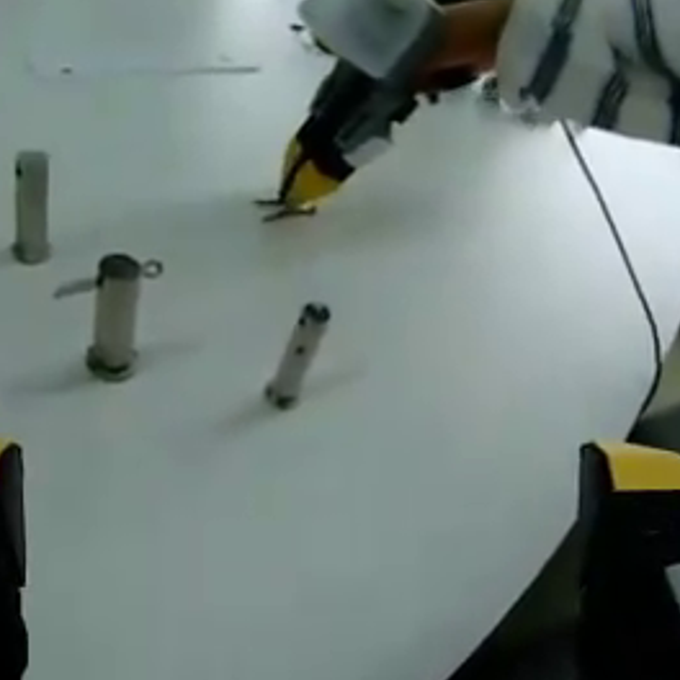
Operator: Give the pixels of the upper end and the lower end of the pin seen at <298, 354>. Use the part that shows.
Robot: <320, 304> and <276, 405>
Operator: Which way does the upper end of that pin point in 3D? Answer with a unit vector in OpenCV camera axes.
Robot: [0.33, -0.69, -0.65]
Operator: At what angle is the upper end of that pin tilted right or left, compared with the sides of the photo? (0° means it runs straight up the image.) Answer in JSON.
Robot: {"direction": "right", "degrees": 24}
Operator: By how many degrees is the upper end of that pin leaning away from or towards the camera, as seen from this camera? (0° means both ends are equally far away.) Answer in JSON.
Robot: {"direction": "towards", "degrees": 44}
